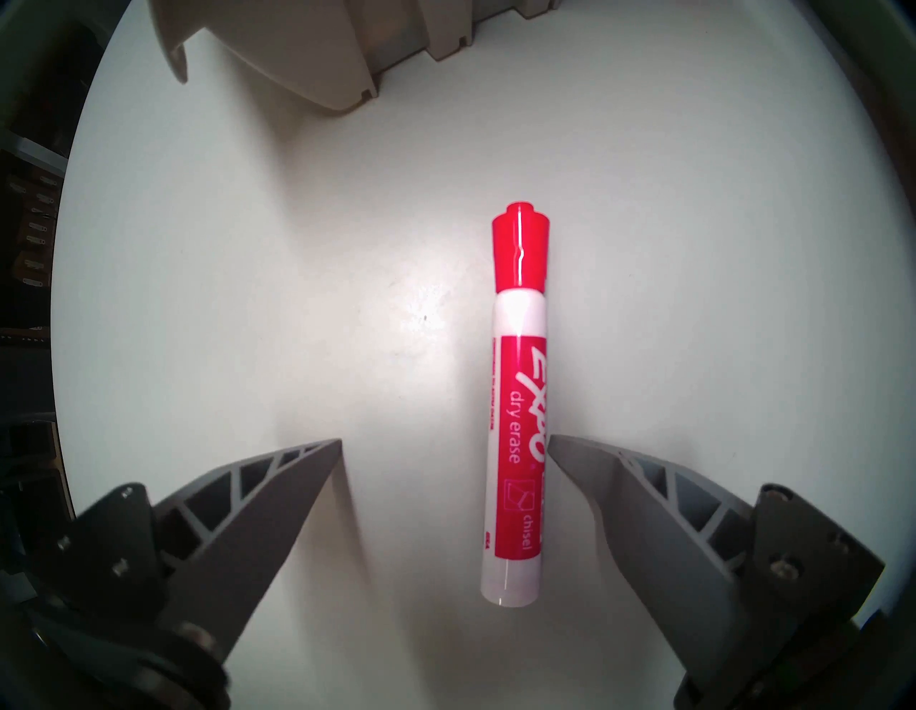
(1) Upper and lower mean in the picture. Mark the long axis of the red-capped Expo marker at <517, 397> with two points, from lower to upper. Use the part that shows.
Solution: <509, 606> and <519, 202>
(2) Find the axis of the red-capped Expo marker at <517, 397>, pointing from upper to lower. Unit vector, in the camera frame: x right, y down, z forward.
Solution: [-0.03, 1.00, -0.07]
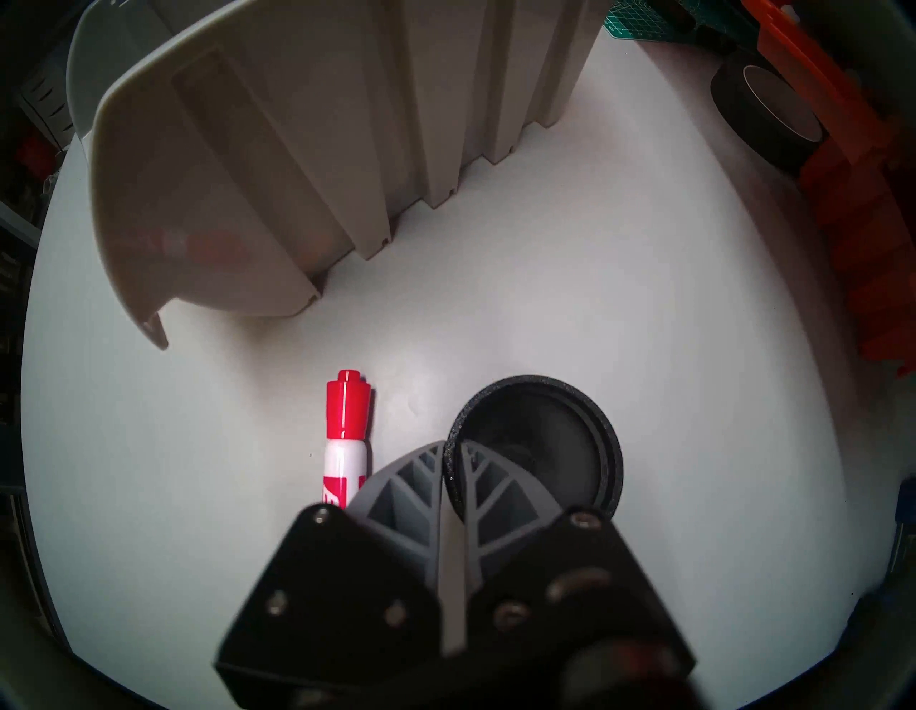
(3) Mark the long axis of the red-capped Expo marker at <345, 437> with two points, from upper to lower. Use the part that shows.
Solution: <348, 369> and <344, 507>
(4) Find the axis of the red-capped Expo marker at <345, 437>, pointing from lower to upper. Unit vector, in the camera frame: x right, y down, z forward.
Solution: [-0.03, -0.97, 0.24]
